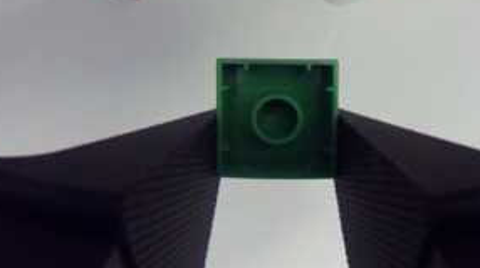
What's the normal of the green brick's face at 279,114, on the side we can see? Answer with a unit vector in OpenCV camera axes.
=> (-0.09, 0.07, -0.99)
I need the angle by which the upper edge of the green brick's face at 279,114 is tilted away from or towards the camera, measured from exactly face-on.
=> 1° towards.
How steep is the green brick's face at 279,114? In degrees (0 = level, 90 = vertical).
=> 11°.
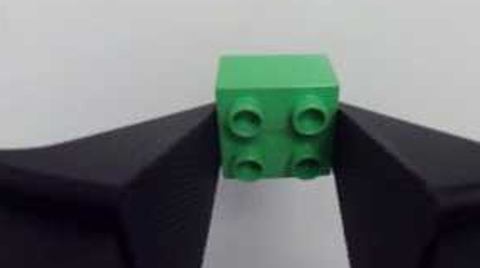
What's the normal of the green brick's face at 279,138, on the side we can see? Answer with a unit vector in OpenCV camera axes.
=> (-0.04, 0.50, -0.86)
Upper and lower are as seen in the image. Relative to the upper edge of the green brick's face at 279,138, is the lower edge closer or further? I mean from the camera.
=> Further.
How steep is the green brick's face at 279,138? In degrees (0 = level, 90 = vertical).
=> 9°.
